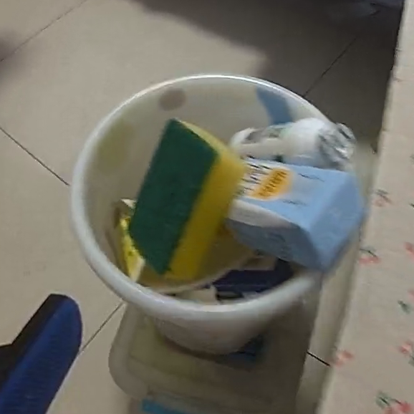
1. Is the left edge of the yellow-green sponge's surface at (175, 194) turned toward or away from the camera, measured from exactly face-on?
Away from the camera
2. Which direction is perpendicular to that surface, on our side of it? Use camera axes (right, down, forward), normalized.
(-0.70, -0.11, -0.70)
